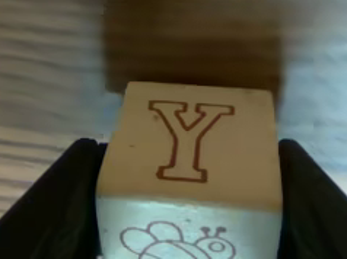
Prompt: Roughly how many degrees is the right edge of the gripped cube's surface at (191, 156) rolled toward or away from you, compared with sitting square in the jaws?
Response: 0°

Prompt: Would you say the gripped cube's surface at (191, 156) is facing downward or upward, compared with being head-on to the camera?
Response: up

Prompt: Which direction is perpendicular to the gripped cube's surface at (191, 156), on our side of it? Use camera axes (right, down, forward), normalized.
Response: [0.01, -0.73, -0.69]

